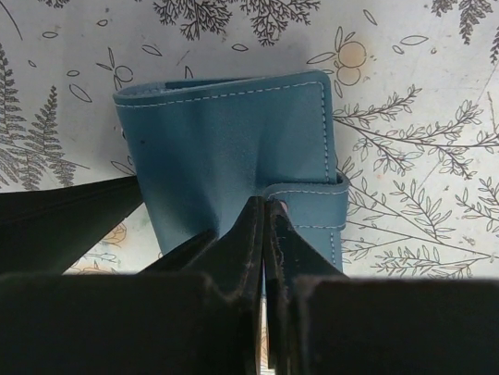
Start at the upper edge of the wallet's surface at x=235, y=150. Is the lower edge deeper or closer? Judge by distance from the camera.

deeper

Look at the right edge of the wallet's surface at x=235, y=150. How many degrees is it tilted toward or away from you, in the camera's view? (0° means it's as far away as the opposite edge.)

toward by 6 deg

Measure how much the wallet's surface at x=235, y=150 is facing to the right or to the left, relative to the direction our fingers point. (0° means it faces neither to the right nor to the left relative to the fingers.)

left by 1 deg

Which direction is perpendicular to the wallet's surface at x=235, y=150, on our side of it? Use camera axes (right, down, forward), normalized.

[-0.06, 0.54, -0.84]

